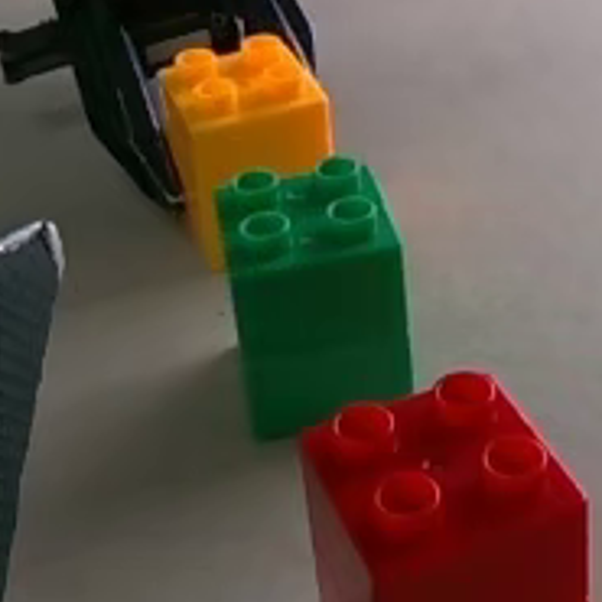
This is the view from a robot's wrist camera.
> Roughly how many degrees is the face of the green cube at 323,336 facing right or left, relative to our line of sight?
right by 11°
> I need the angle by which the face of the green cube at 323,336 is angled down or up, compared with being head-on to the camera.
down by 32°
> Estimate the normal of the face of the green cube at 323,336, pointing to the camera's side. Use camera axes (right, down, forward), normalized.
[0.14, 0.51, -0.85]
